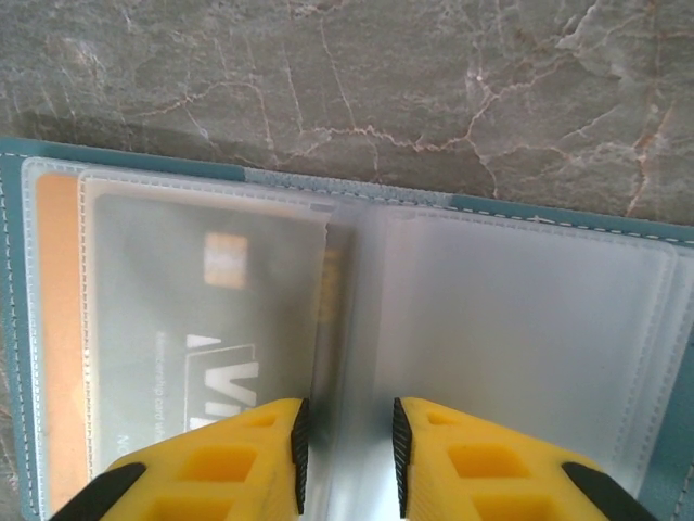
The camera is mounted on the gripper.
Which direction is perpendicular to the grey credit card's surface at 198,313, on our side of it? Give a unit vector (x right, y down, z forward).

(-0.14, 0.21, -0.97)

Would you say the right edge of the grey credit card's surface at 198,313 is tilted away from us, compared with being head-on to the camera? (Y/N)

N

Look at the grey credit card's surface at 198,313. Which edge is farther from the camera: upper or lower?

The lower edge

